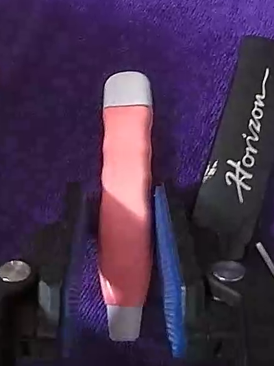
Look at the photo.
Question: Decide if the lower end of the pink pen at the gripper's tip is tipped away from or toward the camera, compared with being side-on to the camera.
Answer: Toward the camera.

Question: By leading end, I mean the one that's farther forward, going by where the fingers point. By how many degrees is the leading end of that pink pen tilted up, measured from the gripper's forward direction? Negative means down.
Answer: 50

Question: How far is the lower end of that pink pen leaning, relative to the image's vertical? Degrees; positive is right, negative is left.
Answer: -1

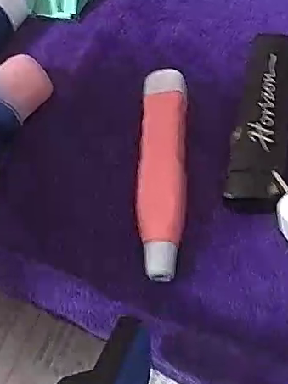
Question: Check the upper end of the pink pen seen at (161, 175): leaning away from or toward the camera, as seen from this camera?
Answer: Away from the camera.

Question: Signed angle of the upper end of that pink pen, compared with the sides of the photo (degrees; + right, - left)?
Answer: 1

